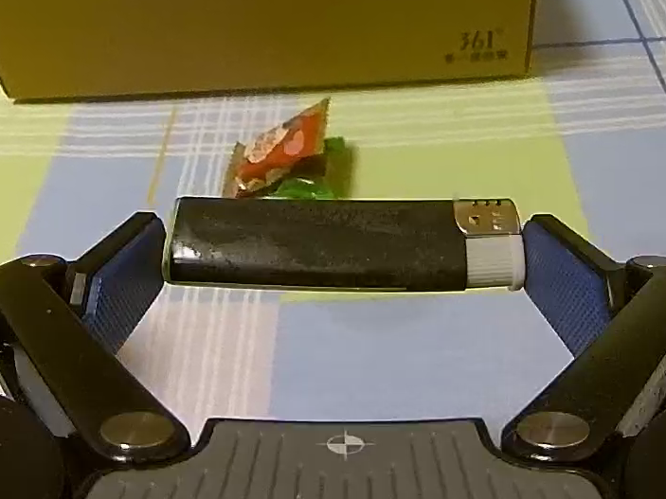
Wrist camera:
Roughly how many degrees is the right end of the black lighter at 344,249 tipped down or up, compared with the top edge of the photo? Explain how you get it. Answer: Ends: right 523,243; left 165,246
Result: 0 degrees.
